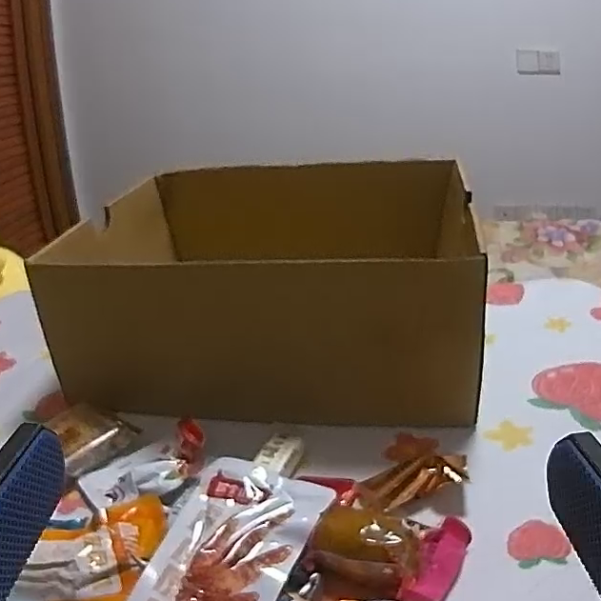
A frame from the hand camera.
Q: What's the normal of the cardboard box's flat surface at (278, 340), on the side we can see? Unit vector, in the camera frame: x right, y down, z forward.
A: x=-0.17, y=0.49, z=-0.86
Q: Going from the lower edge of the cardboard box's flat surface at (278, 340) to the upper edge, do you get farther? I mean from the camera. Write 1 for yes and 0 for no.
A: 0
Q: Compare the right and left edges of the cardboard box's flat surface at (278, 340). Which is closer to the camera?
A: Right
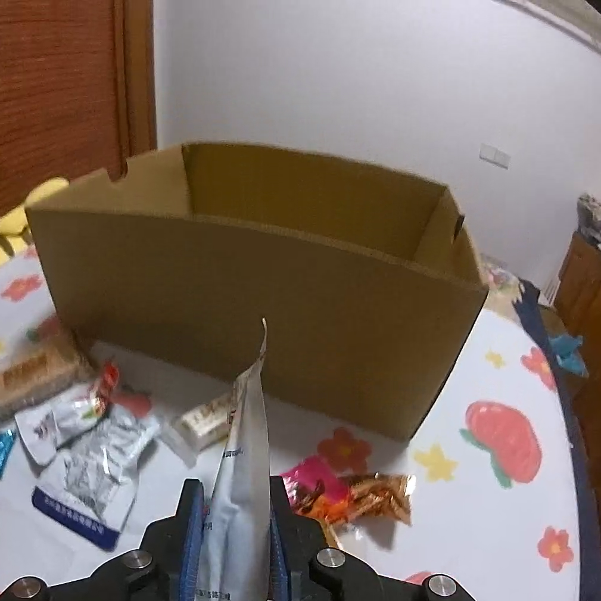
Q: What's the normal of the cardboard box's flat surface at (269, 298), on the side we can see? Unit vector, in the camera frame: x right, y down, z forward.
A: x=-0.28, y=0.53, z=-0.80
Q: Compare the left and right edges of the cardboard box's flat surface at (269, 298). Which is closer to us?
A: Right
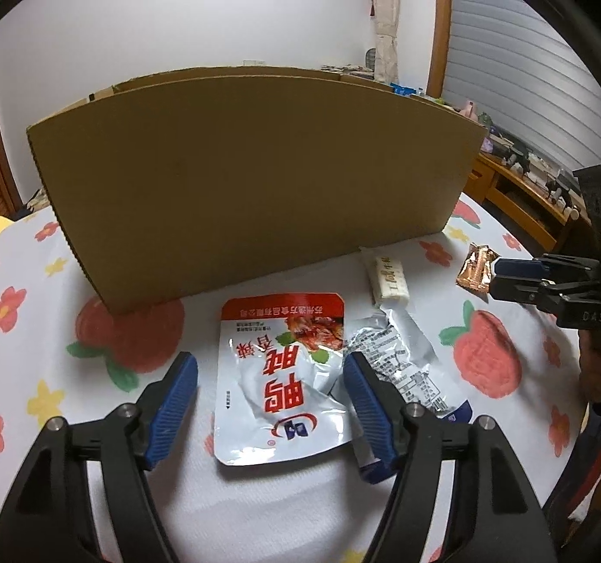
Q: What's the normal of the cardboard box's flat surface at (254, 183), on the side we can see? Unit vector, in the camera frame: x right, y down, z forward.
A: x=0.43, y=0.73, z=-0.53
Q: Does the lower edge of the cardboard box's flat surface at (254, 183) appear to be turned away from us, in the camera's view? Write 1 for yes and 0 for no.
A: 1
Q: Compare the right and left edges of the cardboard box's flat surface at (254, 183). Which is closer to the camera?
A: Left
